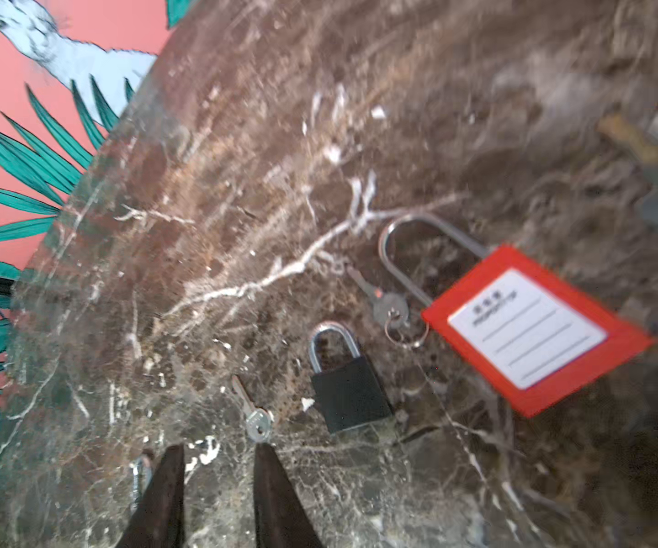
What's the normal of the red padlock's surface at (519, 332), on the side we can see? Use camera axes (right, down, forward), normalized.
[-0.42, -0.24, -0.88]
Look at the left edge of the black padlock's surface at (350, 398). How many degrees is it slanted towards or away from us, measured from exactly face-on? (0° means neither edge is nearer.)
away from us by 19 deg
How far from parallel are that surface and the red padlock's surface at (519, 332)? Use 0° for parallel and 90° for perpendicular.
3 deg
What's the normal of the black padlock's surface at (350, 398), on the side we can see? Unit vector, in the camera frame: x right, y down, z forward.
[-0.37, -0.23, -0.90]
